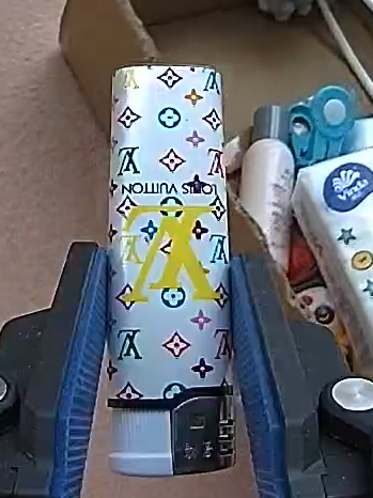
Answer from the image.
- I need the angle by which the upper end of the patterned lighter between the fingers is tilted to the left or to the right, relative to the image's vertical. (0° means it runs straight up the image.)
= to the left by 3°
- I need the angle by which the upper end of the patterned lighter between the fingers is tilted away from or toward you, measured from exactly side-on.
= away from me by 7°
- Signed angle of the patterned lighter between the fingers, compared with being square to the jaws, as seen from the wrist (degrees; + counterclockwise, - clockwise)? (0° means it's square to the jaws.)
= 3
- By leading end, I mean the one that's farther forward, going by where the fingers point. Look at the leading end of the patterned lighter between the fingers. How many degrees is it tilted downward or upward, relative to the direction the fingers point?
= upward by 53°
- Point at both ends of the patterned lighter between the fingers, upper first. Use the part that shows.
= (159, 65) and (178, 475)
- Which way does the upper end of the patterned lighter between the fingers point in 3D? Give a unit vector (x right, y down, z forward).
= x=-0.05, y=-0.99, z=0.14
